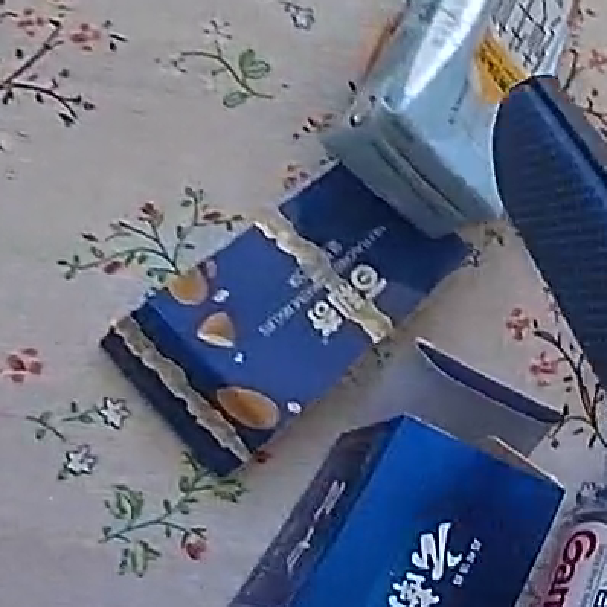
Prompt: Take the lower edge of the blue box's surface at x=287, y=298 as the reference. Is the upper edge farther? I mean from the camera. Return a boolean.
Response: true

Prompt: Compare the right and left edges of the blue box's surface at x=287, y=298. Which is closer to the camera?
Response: left

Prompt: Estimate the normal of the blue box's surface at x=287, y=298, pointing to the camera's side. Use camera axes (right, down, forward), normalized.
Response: x=0.26, y=-0.33, z=-0.91

